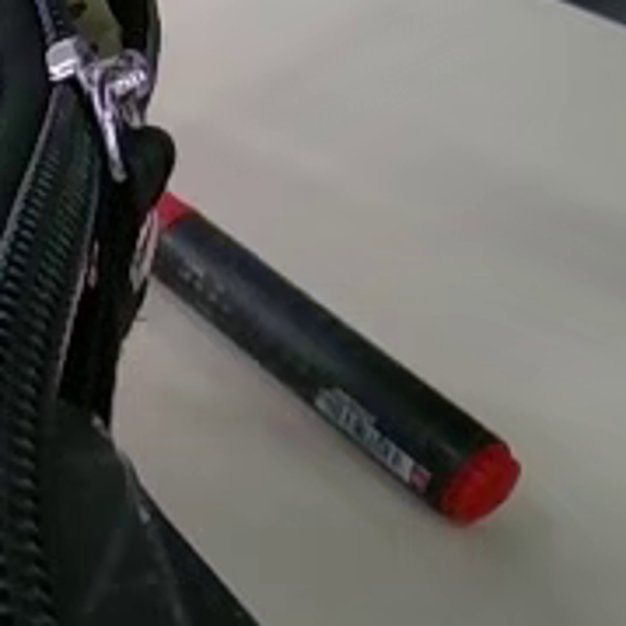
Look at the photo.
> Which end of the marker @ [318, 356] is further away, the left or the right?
left
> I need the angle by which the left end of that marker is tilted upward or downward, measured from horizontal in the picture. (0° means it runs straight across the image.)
up by 39 deg
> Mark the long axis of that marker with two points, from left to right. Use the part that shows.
[147, 219] and [501, 505]
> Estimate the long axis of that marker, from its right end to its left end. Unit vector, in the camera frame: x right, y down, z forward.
x=-0.68, y=-0.56, z=0.48
